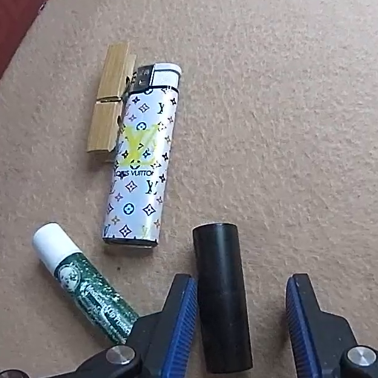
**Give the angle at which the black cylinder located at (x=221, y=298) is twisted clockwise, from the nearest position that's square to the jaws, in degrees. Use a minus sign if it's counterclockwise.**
-7

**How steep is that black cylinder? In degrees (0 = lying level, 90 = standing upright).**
7 deg

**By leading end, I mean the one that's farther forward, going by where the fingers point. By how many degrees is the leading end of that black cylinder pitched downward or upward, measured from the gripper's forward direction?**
Up by 62 deg

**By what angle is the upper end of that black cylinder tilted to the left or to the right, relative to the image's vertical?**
Left by 6 deg

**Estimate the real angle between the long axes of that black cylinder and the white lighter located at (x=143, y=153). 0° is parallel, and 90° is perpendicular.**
11 deg

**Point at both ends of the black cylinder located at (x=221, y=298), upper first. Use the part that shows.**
(x=213, y=223) and (x=230, y=373)

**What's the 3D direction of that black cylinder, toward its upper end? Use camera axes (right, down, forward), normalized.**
x=-0.07, y=-0.97, z=0.24

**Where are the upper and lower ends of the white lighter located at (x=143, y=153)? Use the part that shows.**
(x=160, y=61) and (x=129, y=246)

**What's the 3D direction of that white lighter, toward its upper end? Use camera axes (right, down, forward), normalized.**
x=0.10, y=-0.94, z=0.33

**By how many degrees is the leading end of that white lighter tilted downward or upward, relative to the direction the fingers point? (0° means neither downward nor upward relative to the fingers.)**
Up by 55 deg

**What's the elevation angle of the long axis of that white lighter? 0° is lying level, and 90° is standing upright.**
0 deg

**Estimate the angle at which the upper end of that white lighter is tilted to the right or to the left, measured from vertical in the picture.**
Right by 9 deg

